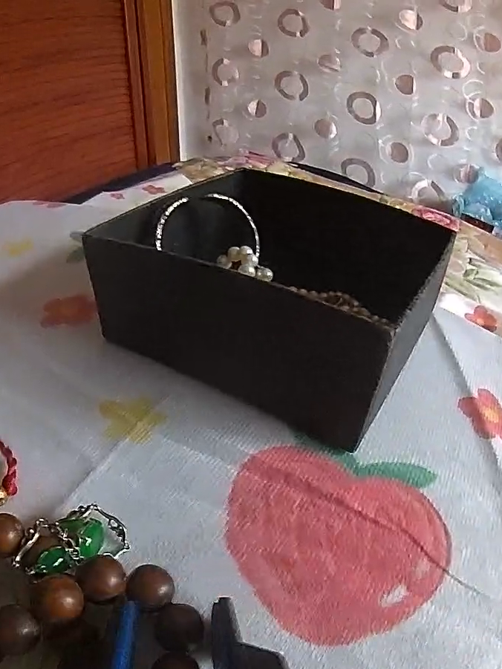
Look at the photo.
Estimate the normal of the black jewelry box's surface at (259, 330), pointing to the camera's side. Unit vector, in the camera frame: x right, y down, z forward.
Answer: x=-0.50, y=0.47, z=-0.72
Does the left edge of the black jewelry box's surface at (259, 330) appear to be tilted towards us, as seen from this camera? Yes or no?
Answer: no
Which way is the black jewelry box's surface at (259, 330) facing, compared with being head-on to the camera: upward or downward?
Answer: down
